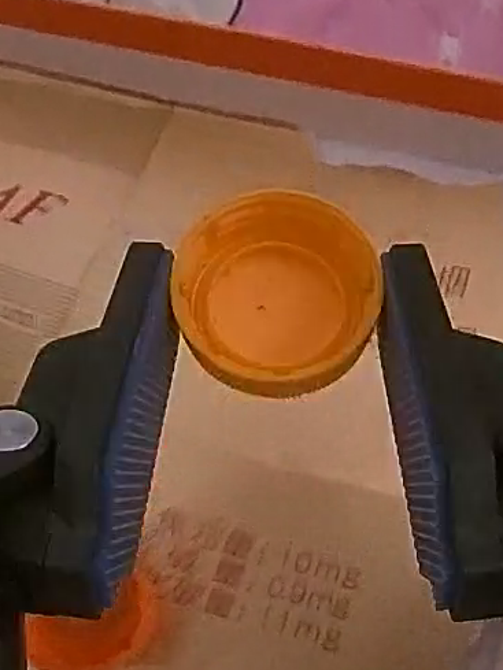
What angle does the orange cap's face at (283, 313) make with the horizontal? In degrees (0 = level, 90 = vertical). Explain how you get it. Normal (right, down, forward): x=-0.20, y=-0.28, z=-0.94
Up: x=-0.10, y=-0.37, z=-0.92
Result: 8 degrees
